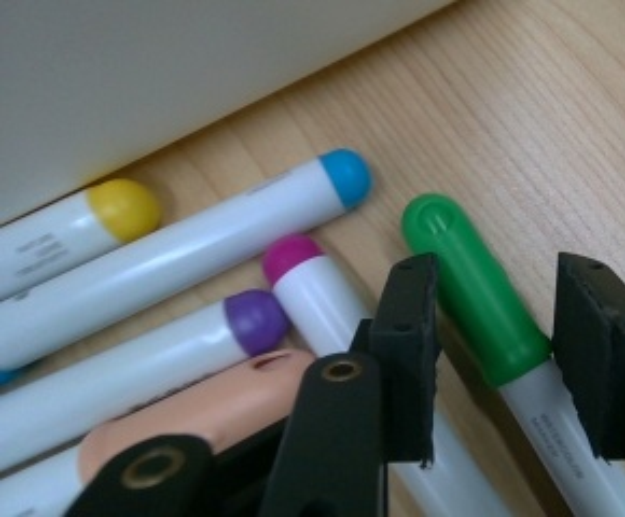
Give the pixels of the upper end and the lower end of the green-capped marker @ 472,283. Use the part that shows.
420,195 and 525,372

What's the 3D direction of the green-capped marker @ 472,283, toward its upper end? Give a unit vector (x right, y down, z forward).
x=-0.42, y=-0.84, z=0.34

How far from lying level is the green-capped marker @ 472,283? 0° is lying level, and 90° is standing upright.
2 degrees

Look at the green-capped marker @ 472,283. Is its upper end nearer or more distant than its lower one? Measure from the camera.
More distant

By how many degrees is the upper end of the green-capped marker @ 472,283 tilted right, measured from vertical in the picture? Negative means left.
-31

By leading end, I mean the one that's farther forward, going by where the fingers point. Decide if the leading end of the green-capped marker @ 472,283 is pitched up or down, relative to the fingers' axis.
Up

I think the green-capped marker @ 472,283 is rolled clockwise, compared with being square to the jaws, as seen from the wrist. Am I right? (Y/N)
N

